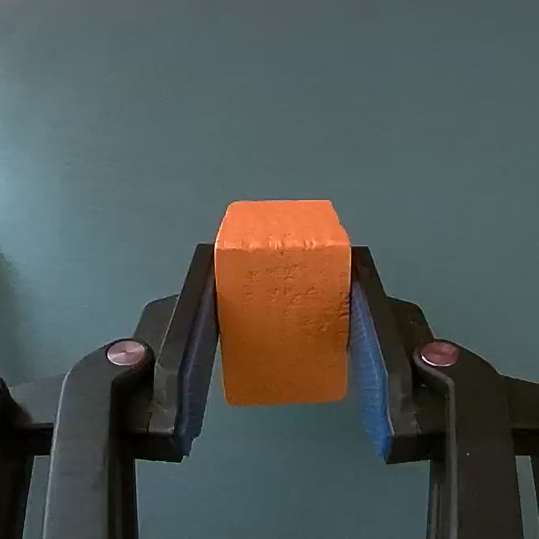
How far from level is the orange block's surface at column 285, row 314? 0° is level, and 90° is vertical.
52 deg
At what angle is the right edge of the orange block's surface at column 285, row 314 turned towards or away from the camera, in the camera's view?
1 deg away
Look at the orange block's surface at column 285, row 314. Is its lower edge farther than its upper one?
yes
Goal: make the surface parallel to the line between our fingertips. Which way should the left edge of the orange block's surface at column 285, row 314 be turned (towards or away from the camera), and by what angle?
0 deg
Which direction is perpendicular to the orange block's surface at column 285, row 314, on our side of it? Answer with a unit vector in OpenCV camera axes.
[-0.01, 0.35, -0.94]
